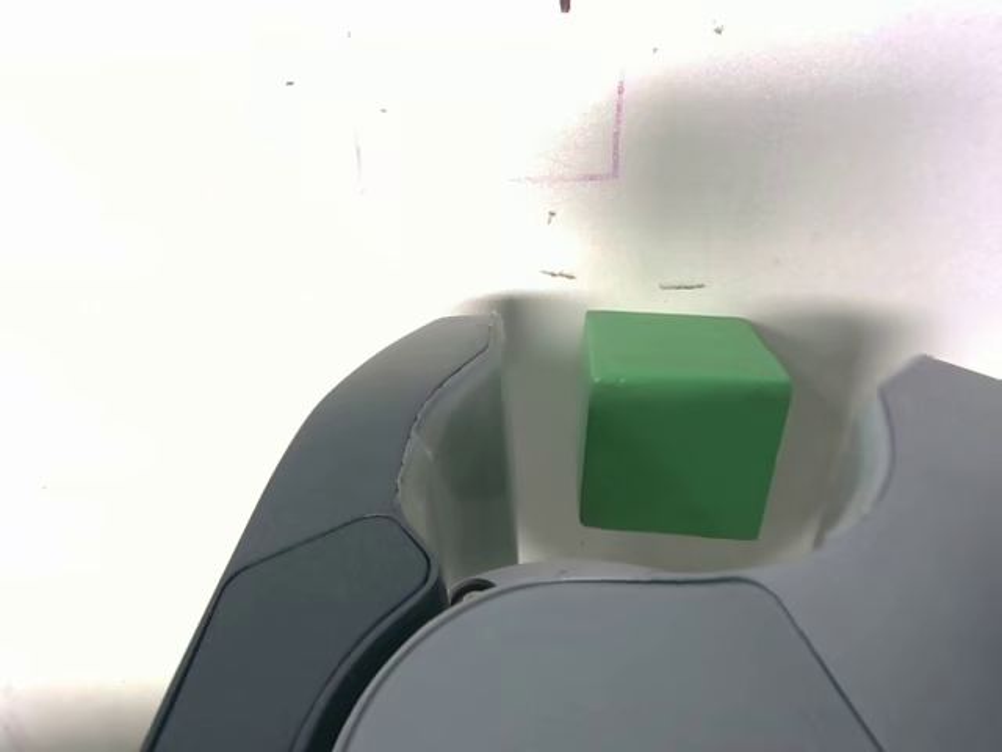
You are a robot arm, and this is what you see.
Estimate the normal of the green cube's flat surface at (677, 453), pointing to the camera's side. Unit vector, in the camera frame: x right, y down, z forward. (-0.08, 0.39, -0.92)
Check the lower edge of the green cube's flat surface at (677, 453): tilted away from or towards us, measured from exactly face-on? Away from us
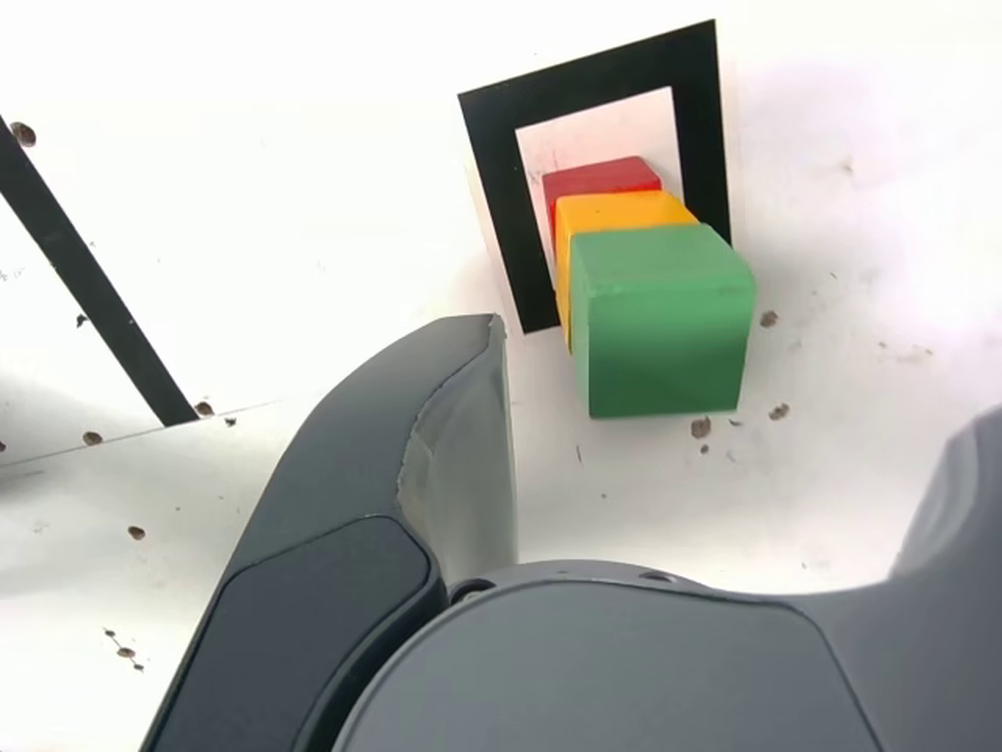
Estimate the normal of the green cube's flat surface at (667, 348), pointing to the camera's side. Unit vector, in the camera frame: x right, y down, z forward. (0.00, 0.47, -0.88)
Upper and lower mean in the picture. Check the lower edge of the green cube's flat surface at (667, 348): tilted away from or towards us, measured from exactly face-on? Away from us
